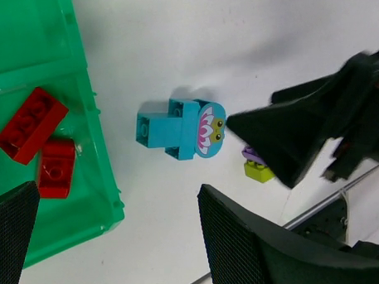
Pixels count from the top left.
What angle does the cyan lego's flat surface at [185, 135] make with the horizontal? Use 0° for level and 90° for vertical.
1 deg.

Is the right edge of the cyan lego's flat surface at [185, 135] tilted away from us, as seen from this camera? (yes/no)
Yes.

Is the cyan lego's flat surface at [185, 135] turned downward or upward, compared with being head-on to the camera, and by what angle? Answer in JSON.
{"direction": "down", "degrees": 15}

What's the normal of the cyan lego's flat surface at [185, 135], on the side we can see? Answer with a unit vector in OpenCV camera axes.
[0.55, 0.23, -0.80]

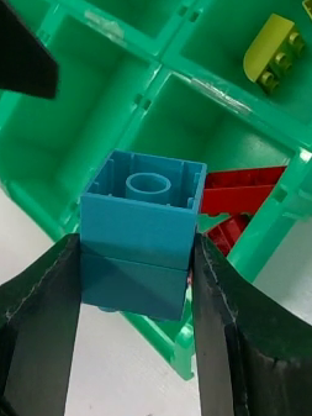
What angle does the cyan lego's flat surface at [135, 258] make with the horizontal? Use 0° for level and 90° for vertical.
40 deg.

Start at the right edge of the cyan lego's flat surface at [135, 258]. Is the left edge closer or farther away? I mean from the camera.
Farther away.

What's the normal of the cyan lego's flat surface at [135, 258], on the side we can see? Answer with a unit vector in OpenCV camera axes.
[-0.15, 0.47, -0.87]

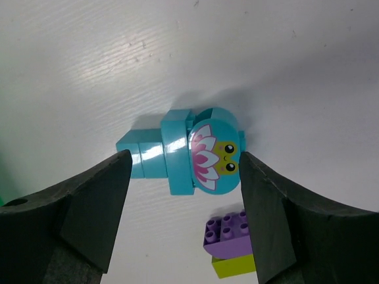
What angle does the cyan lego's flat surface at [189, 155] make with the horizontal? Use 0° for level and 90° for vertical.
2 deg.

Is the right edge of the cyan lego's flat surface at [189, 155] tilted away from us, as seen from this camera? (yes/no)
No.

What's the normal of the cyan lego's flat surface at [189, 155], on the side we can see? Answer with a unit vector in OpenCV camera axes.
[-0.15, 0.35, -0.92]

